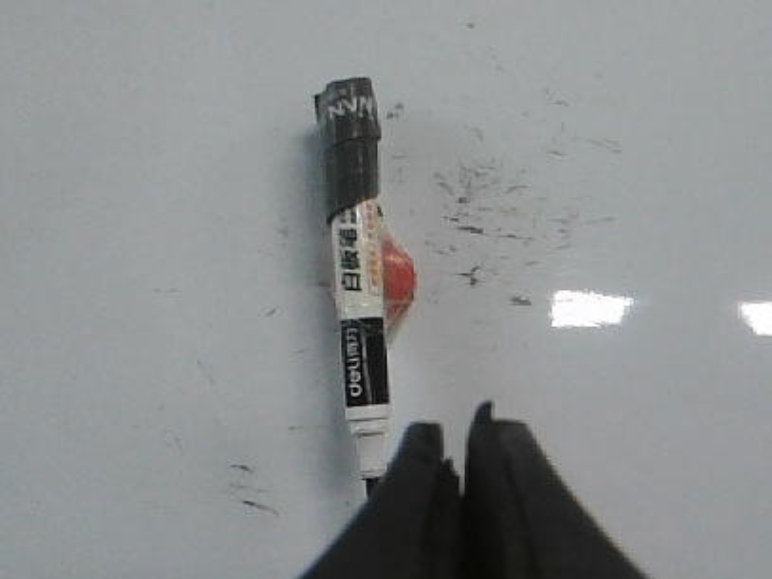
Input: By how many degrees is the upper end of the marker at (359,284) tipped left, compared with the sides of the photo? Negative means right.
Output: 4
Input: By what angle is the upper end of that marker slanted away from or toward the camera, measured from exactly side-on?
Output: 6 degrees away
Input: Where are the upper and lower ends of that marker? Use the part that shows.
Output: (345,78) and (373,490)
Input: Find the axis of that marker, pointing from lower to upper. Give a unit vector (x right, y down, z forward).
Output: [-0.07, -0.99, 0.10]
